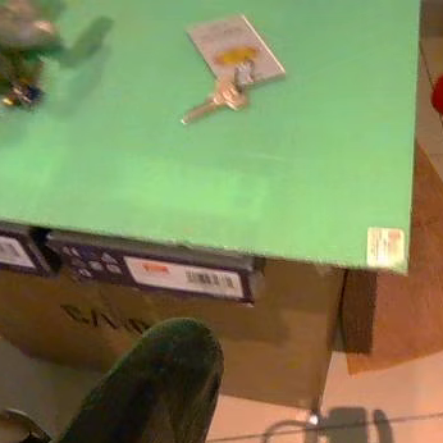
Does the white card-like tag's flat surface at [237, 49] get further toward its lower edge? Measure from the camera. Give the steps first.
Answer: Normal (right, down, forward): x=-0.12, y=-0.60, z=-0.79
Result: No.
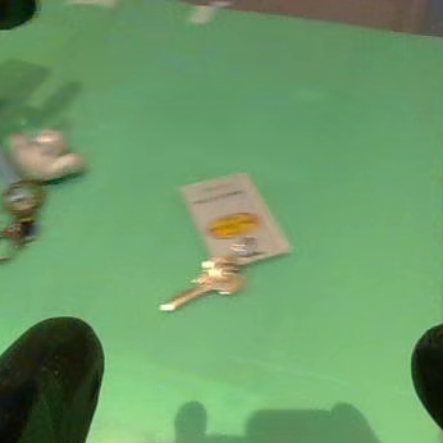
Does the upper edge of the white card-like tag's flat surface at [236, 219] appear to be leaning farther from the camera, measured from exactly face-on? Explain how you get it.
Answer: Normal (right, down, forward): x=0.00, y=-0.68, z=-0.73
Result: Yes.
